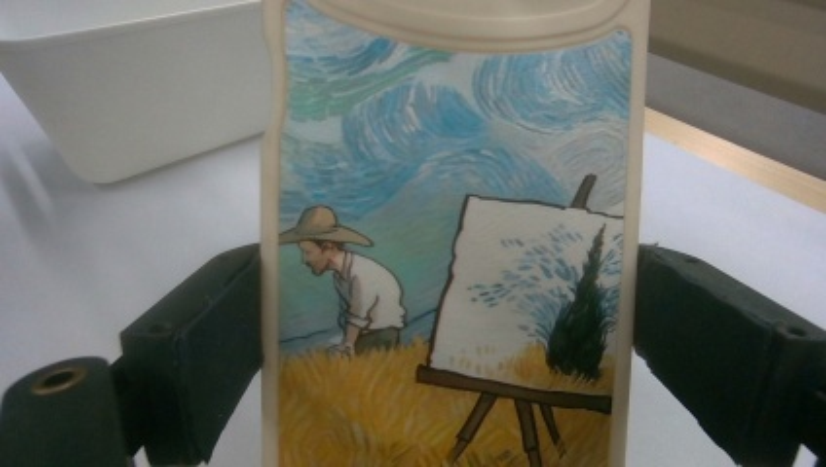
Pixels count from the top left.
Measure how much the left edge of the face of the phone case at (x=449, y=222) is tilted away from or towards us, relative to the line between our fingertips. towards by 2 deg
